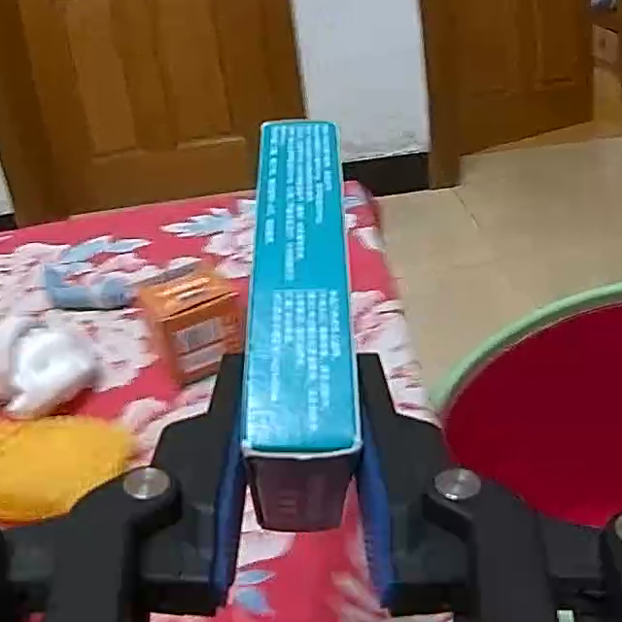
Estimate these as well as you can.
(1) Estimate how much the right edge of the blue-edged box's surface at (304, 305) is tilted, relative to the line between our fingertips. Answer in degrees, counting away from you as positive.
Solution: -1
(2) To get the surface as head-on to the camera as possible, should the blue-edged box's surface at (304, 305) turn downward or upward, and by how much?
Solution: Turn it 36 degrees down
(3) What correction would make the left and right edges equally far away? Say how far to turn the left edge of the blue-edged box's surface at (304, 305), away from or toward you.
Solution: Turn it 1 degree toward me
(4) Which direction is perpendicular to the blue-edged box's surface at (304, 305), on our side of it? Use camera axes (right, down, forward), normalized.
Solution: [0.00, -0.59, -0.81]
